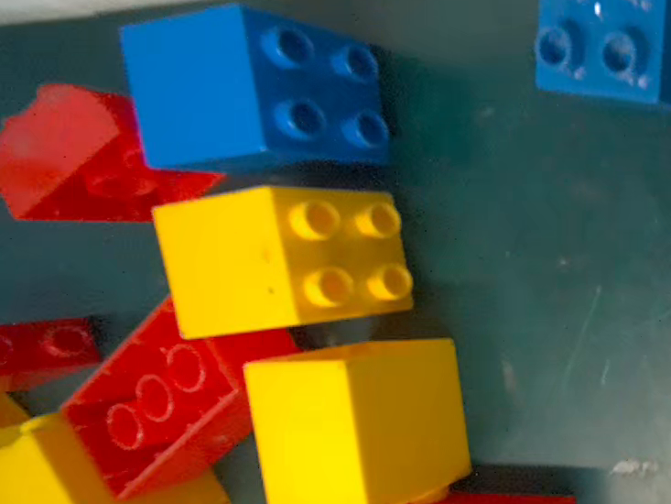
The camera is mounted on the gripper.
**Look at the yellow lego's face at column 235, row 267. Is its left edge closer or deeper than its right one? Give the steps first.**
Normal (right, down, forward): x=-0.78, y=0.08, z=-0.62
Result: deeper

